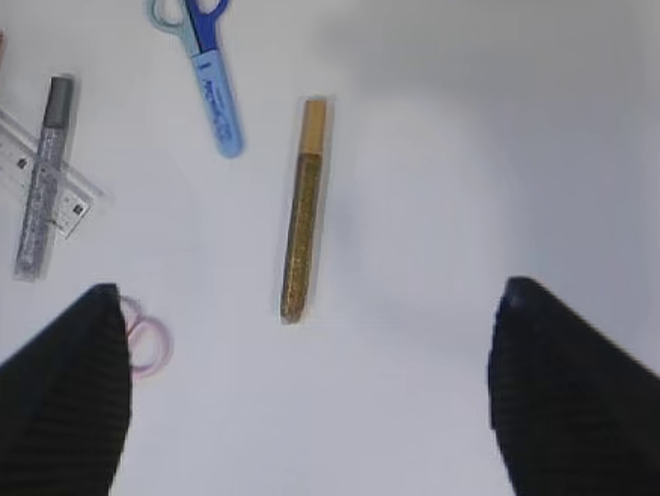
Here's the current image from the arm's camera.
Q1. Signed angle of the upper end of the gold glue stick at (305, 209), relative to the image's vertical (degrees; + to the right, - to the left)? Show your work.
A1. Ends: upper (317, 98); lower (292, 324)
Result: 6

